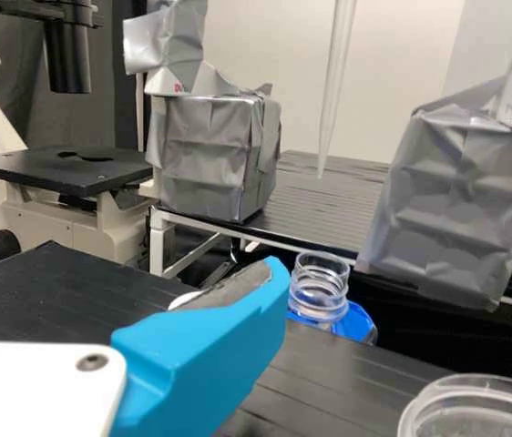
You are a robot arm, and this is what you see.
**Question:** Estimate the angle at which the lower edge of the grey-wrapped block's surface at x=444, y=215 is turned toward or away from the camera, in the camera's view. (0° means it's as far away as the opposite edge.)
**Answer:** Away from the camera by 16°

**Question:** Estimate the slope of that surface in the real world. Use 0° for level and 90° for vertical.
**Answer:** 5°

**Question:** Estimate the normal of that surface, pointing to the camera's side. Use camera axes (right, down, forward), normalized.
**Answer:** [-0.37, 0.29, -0.89]

